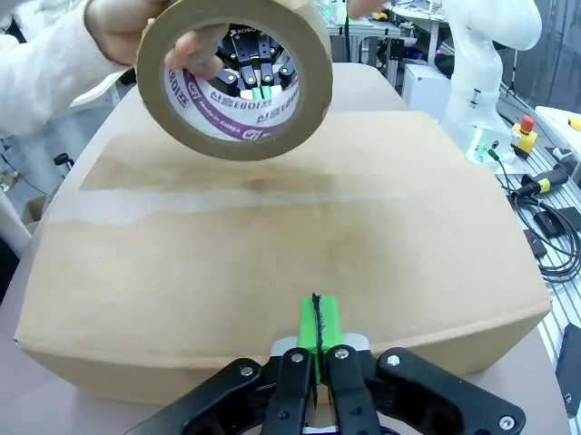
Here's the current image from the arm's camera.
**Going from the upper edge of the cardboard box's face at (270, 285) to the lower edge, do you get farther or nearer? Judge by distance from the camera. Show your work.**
Normal (right, down, forward): (0.03, -0.71, -0.71)
Result: Nearer.

